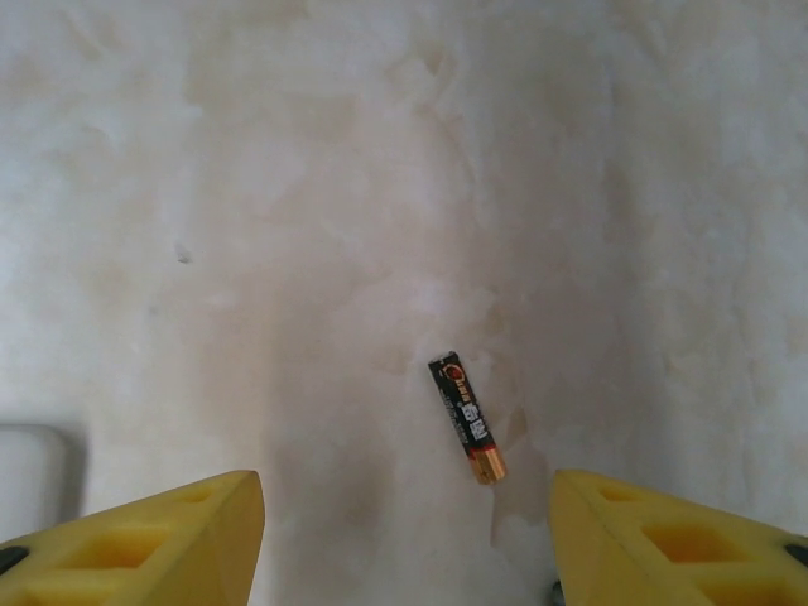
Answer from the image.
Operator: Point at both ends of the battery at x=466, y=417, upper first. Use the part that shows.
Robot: x=440, y=355 and x=494, y=482
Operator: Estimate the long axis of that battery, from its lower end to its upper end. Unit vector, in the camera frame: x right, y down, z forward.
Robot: [-0.40, -0.92, -0.03]
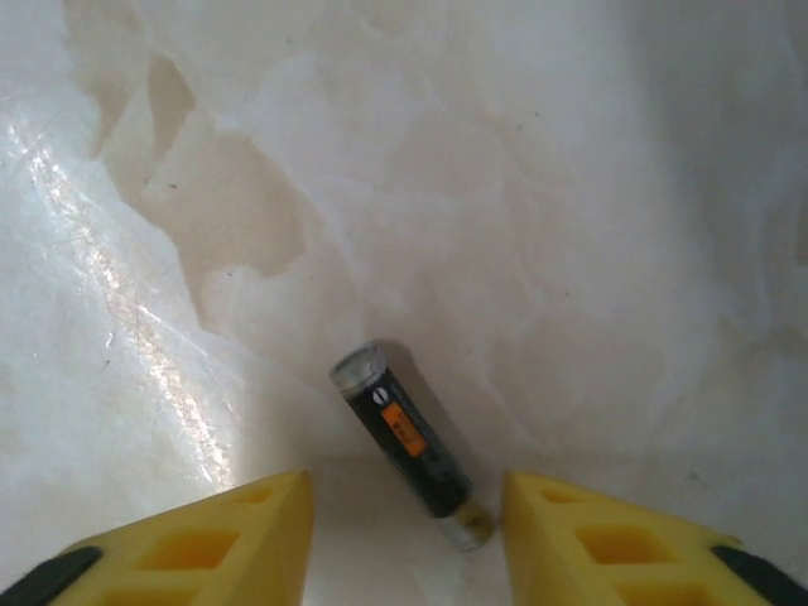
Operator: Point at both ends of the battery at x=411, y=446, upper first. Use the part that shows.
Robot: x=346, y=356 and x=482, y=544
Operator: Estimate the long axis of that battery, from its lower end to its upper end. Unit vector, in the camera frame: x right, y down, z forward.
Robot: [-0.56, -0.82, -0.14]
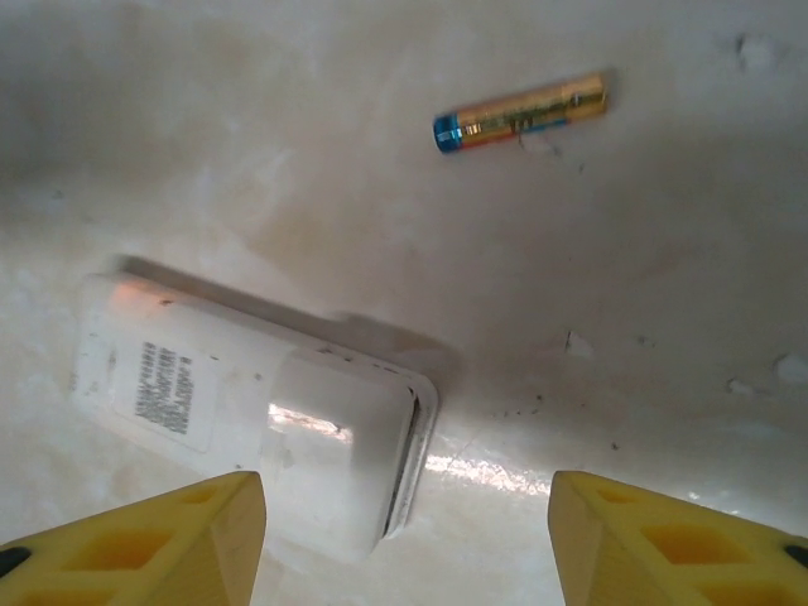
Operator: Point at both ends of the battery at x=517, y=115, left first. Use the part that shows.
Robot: x=434, y=136 and x=607, y=91
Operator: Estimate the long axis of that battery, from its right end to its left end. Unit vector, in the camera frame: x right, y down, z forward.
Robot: [-0.94, 0.15, 0.31]
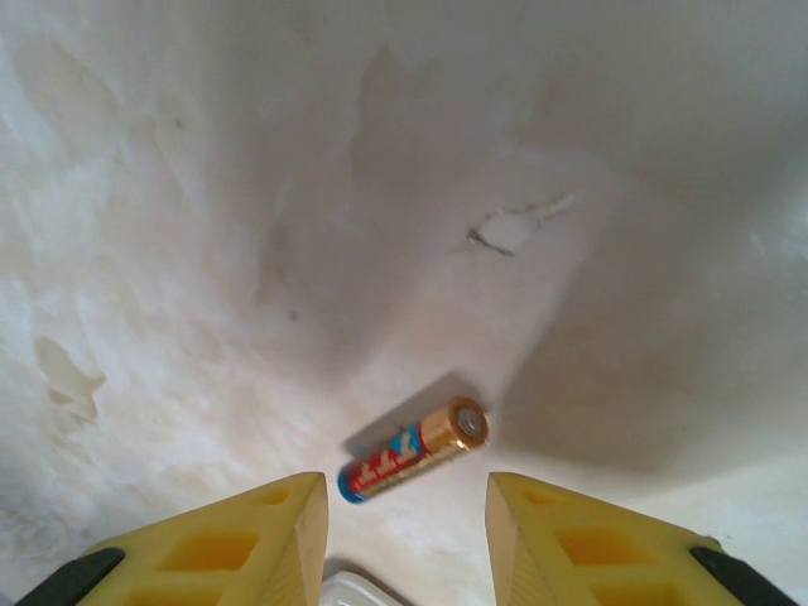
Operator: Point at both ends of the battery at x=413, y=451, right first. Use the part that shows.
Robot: x=484, y=412 and x=339, y=491
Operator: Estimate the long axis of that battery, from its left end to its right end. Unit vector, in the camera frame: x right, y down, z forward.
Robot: [0.61, -0.52, -0.60]
